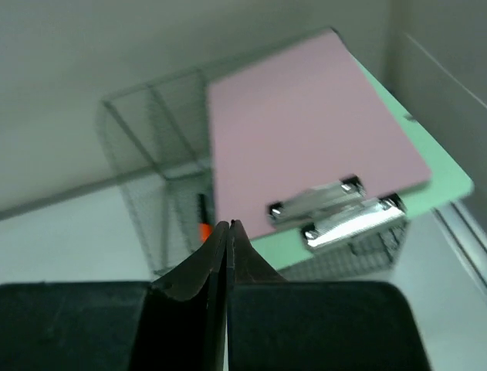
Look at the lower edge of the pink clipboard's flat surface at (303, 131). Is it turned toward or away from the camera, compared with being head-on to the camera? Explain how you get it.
Normal (right, down, forward): [-0.37, -0.57, -0.73]
Result: Toward
